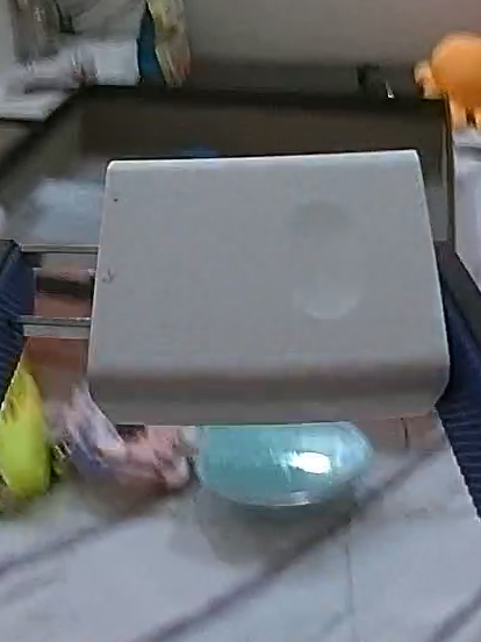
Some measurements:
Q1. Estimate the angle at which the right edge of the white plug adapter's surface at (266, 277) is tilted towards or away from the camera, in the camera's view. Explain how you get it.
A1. Normal (right, down, forward): x=-0.06, y=-0.37, z=-0.93
Result: 2 degrees towards

